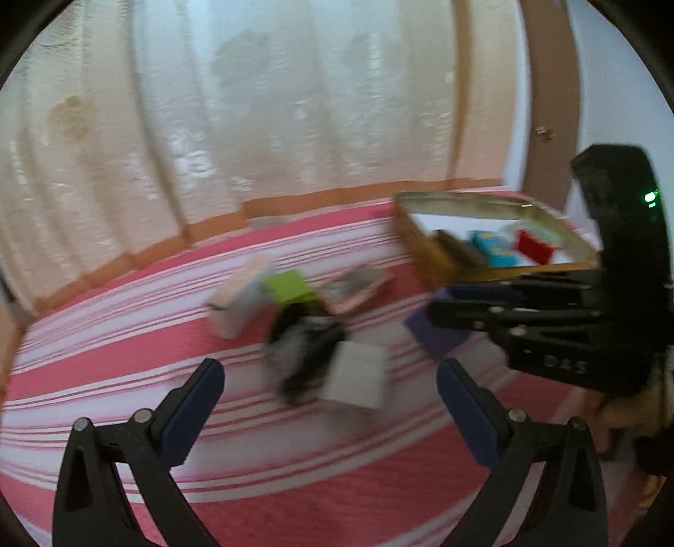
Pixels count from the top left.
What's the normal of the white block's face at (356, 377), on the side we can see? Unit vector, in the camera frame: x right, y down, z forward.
[0.00, -0.79, -0.61]

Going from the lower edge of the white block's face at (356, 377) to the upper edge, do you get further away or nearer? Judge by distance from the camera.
Further away.

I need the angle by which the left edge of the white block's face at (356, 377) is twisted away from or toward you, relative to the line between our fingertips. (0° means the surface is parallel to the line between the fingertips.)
2 degrees away from me.

